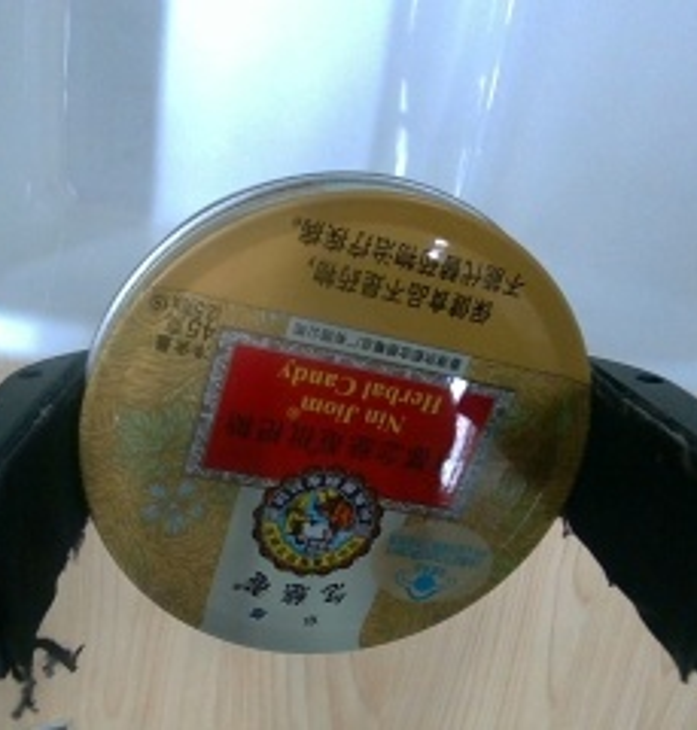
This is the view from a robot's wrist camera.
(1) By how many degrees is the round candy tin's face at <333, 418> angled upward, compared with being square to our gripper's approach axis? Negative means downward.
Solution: 0
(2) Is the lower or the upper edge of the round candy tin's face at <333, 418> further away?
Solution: the lower edge
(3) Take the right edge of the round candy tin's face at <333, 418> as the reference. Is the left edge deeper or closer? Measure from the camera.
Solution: closer
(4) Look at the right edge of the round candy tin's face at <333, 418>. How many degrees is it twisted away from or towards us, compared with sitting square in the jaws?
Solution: away from us by 2°
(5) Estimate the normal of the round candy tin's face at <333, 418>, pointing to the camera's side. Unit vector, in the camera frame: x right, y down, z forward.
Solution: [0.17, 0.31, -0.93]
